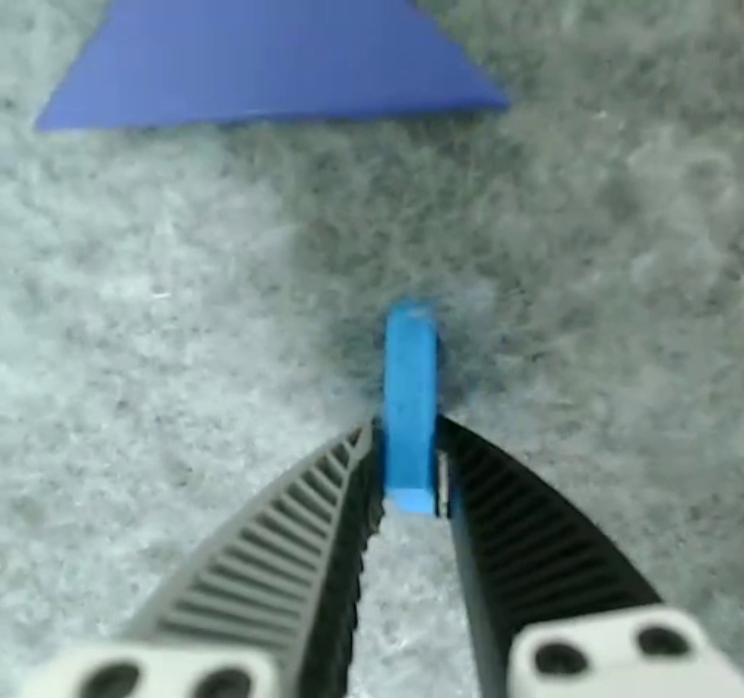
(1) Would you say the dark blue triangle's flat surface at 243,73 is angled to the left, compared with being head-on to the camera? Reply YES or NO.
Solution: YES
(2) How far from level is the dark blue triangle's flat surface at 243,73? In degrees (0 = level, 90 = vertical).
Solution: 4 deg.
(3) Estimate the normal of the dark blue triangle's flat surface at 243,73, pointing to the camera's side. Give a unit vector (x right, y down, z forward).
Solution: [-0.10, 0.37, -0.92]
